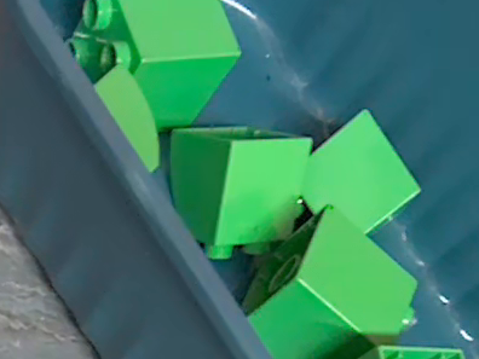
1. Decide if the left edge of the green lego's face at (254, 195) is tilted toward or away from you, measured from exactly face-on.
Toward me.
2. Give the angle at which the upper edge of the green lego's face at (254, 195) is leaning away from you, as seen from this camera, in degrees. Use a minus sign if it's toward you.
-14
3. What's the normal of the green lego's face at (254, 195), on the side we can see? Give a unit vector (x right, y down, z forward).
x=0.60, y=0.18, z=-0.78
